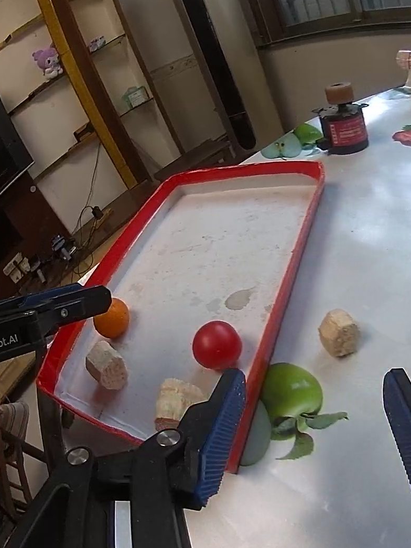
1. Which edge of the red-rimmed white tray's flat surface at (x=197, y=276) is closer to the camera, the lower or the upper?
Lower.
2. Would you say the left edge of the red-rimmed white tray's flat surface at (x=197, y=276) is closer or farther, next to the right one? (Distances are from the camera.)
Farther.
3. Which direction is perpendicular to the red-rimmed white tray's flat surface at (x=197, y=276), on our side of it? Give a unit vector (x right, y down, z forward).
[-0.39, -0.67, -0.63]
